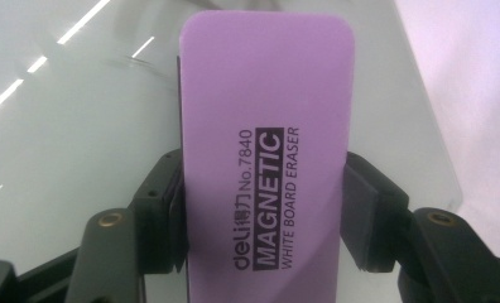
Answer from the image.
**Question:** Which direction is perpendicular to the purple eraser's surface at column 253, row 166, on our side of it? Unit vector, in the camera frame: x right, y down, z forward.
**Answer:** x=0.11, y=0.13, z=-0.99

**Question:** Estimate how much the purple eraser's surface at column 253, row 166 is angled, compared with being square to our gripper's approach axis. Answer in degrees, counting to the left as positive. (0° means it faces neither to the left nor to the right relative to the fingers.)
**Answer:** -3

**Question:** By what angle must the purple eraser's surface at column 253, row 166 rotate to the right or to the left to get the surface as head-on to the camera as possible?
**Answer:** Turn it 7 deg left

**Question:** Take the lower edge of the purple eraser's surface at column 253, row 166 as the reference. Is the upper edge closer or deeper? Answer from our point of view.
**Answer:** Closer

